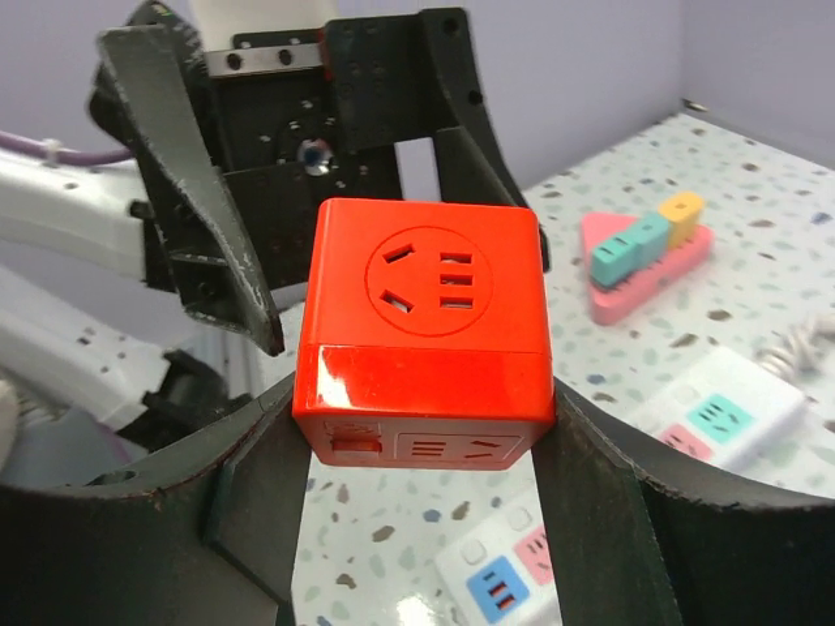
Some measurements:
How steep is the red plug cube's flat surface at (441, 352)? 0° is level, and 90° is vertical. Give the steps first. Normal (right, down, forward): x=0.05, y=-0.45, z=-0.89
Up: x=-0.32, y=-0.69, z=-0.65
Result: 29 degrees
